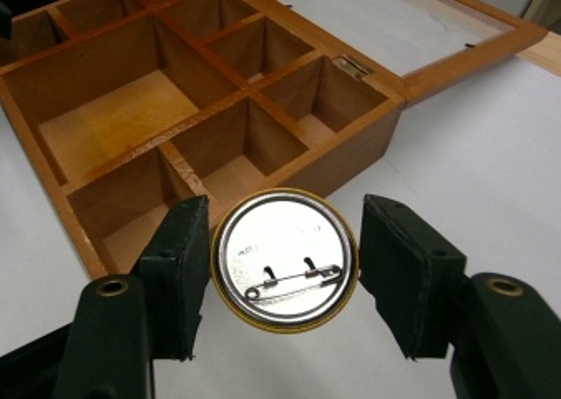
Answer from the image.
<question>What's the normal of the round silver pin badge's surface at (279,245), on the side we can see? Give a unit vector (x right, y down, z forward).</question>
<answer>x=0.05, y=-0.40, z=-0.92</answer>
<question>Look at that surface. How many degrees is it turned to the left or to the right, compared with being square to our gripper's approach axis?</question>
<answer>Left by 2 degrees</answer>
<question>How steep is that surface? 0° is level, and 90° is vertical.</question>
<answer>10 degrees</answer>
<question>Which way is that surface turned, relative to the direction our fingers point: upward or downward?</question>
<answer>Up</answer>
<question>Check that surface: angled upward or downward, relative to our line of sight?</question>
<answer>Up</answer>
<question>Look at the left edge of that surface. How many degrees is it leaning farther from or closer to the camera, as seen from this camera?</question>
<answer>Closer by 3 degrees</answer>
